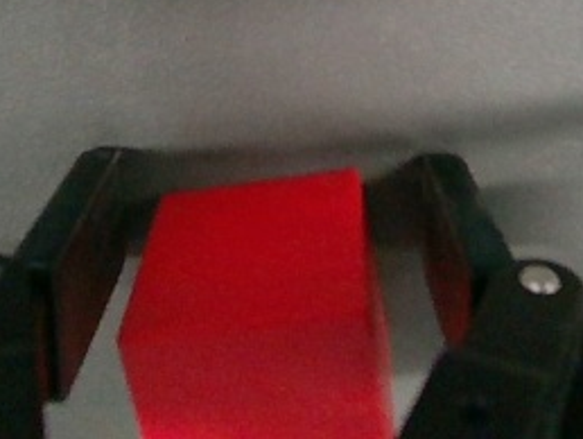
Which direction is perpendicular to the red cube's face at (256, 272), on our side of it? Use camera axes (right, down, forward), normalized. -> [-0.15, -0.81, -0.57]
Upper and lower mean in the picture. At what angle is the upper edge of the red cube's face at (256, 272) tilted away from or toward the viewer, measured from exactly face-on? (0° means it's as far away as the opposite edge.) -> 52° away from the viewer
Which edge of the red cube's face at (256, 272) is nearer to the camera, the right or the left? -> the right edge
